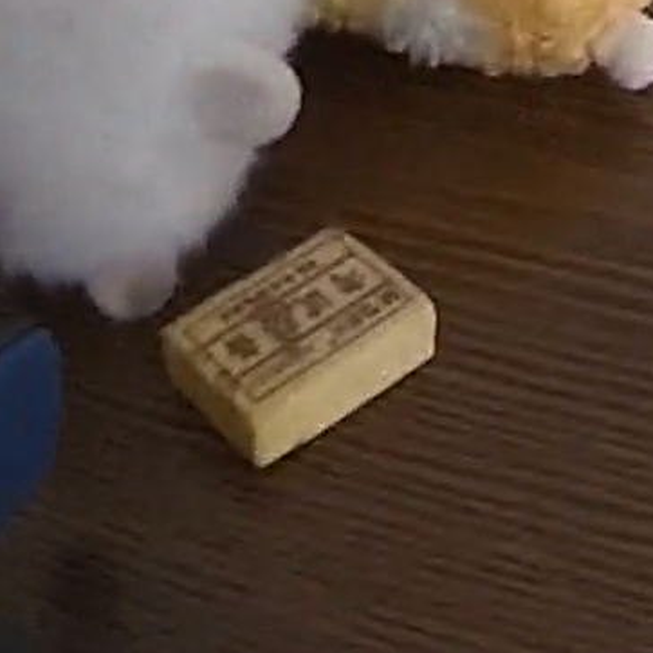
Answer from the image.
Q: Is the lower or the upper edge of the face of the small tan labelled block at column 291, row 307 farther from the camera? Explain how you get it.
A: Normal (right, down, forward): (-0.05, -0.68, -0.74)
Result: The upper edge
